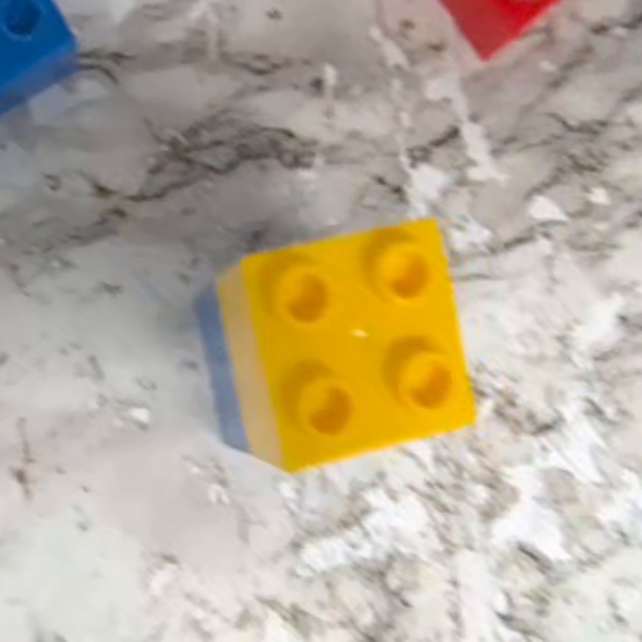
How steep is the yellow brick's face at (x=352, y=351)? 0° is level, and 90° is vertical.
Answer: 5°.
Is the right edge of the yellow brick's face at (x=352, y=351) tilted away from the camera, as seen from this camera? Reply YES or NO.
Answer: YES
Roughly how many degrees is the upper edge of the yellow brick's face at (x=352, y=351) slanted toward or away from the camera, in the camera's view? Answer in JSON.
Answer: {"direction": "toward", "degrees": 2}
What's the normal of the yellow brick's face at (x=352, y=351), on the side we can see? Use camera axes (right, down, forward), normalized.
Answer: (0.16, 0.01, -0.99)
